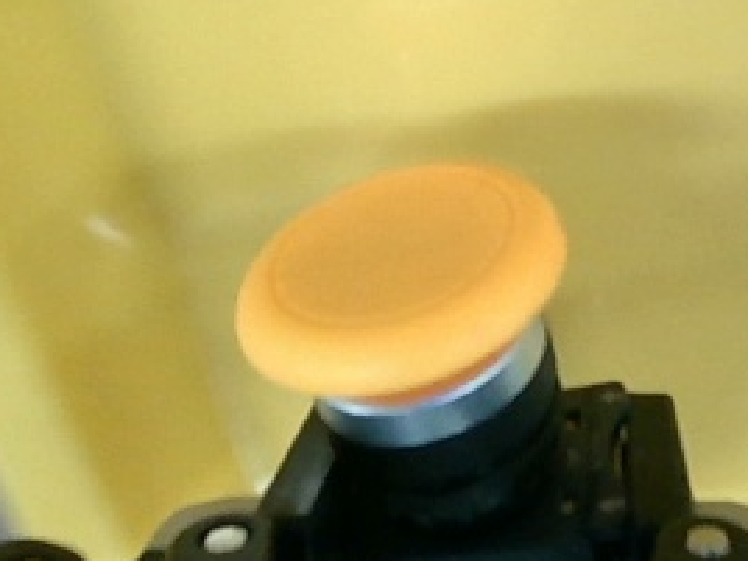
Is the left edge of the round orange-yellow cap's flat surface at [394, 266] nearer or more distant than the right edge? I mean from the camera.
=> More distant.
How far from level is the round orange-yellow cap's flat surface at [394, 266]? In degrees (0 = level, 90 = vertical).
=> 89°.
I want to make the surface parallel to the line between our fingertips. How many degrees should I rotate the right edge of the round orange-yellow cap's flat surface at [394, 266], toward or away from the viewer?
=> Turn it 8° away from the viewer.
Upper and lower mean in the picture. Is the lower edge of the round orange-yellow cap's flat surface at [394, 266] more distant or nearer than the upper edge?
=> Nearer.
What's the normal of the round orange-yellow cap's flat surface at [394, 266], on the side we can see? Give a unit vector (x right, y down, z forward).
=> (-0.24, -0.78, -0.58)
